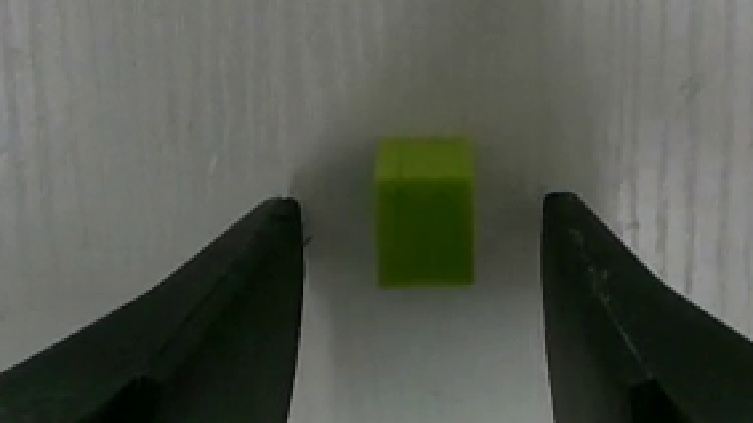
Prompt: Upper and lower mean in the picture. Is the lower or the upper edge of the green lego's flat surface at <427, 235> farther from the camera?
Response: the lower edge

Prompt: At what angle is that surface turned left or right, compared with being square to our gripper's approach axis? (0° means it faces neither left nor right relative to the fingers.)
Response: right by 3°

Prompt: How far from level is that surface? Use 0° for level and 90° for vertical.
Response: 2°

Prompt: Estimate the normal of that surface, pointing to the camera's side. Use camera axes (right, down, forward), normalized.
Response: (-0.03, 0.37, -0.93)

